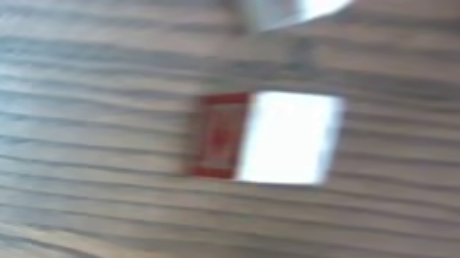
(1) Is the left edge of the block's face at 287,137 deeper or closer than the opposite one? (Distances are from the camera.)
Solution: Closer.
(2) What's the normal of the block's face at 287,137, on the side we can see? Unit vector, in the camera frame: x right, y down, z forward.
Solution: (0.63, 0.04, -0.78)
